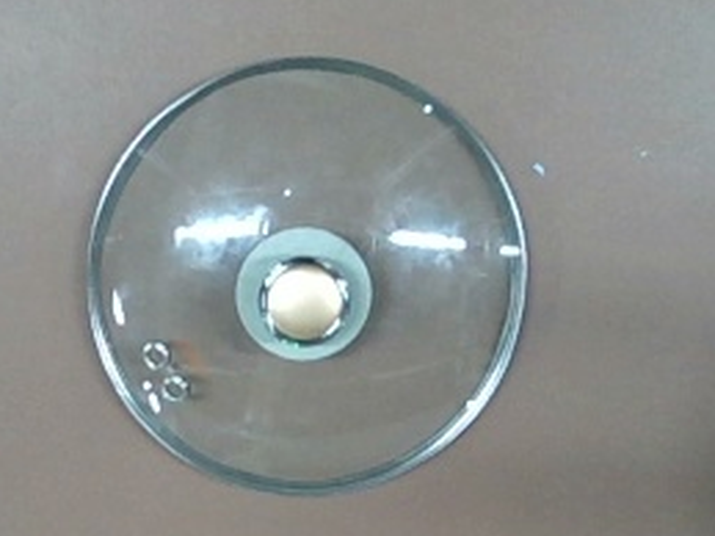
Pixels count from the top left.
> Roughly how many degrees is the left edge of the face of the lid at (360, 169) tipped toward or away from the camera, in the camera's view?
toward by 4 deg
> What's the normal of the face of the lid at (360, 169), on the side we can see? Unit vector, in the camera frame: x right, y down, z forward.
(0.07, 0.11, -0.99)
